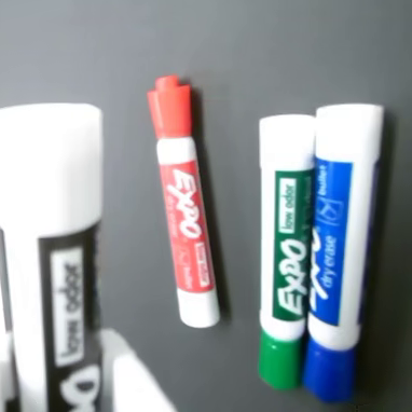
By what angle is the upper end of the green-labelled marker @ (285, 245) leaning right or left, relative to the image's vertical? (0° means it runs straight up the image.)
right by 3 deg
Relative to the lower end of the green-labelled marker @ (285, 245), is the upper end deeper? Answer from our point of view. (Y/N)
N
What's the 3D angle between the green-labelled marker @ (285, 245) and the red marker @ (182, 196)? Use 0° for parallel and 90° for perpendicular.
8 deg
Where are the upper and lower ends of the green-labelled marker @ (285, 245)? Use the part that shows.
(291, 115) and (278, 388)
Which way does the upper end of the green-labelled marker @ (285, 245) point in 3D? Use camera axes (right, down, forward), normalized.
x=0.03, y=-0.96, z=-0.28
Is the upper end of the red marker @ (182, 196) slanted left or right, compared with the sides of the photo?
left
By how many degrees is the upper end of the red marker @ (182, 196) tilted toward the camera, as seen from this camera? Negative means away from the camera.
13
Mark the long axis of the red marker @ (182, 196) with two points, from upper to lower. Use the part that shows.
(165, 76) and (202, 327)
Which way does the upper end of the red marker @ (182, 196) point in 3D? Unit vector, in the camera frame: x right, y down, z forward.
x=-0.11, y=-0.96, z=-0.24
